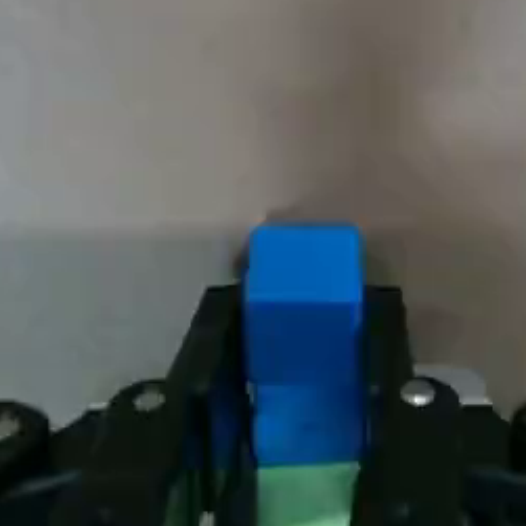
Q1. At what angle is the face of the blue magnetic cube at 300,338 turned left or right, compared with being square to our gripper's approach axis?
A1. 0 degrees

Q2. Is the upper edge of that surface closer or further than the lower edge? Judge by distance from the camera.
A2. closer

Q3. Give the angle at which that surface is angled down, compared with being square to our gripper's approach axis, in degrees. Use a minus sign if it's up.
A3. 4

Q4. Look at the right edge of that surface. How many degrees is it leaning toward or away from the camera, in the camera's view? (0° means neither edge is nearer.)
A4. 4 degrees toward

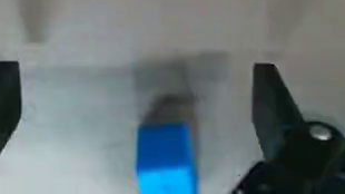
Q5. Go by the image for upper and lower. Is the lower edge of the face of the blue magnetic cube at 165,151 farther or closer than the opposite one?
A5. closer

